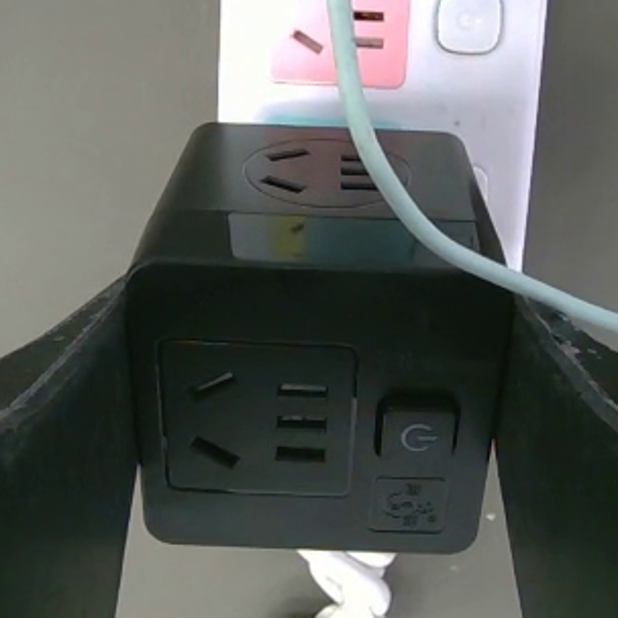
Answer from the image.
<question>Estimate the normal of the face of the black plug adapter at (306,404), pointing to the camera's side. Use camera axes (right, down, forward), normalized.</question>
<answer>(-0.04, 0.50, -0.87)</answer>
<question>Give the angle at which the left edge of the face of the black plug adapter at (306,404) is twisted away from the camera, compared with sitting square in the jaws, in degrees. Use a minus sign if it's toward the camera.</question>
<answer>0</answer>
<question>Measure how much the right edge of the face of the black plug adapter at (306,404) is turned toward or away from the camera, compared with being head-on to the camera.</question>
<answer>3° toward.</answer>
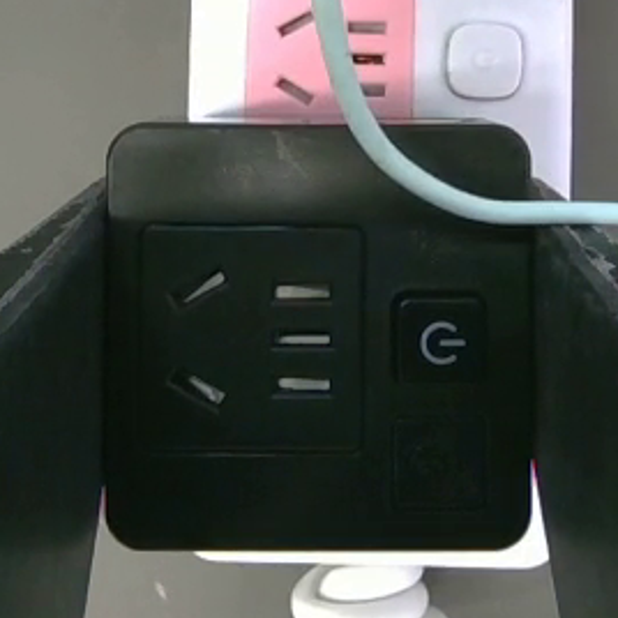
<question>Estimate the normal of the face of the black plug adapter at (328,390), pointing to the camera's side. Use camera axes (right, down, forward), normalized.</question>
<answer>(-0.03, 0.25, -0.97)</answer>
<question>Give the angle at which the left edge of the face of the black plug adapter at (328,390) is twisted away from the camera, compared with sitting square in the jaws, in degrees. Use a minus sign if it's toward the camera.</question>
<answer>0</answer>
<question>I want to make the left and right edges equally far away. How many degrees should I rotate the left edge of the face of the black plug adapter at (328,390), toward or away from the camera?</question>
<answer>0°.</answer>
